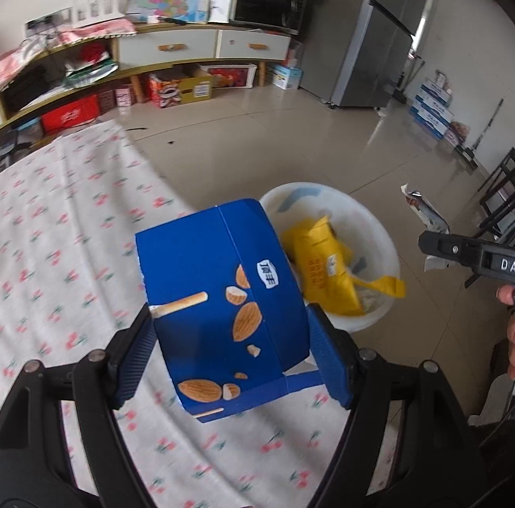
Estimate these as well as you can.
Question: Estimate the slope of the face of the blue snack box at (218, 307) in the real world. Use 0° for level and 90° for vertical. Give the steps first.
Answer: Normal (right, down, forward): [0.12, -0.36, -0.93]
Up: [0.22, -0.51, -0.83]
Result: 12°

